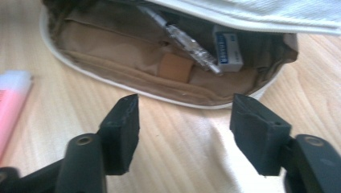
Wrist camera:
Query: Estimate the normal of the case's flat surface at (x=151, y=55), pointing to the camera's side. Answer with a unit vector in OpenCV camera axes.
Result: (-0.10, -0.37, -0.93)
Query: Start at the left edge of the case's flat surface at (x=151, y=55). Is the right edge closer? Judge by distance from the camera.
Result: Yes
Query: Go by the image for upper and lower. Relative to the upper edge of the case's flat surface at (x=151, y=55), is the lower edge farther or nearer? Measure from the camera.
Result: Nearer
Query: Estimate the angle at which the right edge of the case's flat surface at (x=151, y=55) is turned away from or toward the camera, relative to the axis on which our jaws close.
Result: 6 degrees toward
